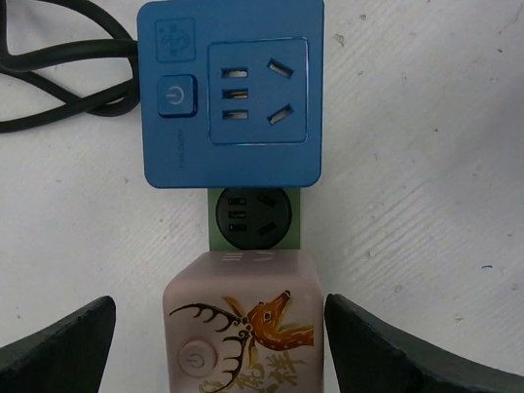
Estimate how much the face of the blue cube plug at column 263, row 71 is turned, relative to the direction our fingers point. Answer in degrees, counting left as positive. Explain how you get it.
Normal (right, down, forward): [-0.08, 0.05, -1.00]
Fingers: [-0.04, -0.67, 0.74]
Result: 11

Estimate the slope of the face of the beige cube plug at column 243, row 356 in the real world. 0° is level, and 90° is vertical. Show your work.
Normal (right, down, forward): [-0.08, 0.03, -1.00]
Up: [-0.10, 0.04, -0.99]
Result: 1°.

